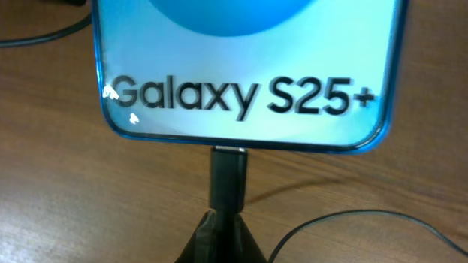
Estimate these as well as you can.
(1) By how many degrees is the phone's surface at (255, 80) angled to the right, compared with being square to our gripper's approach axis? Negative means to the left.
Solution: -11
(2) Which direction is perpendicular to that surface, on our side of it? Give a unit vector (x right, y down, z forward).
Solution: x=-0.16, y=0.23, z=-0.96
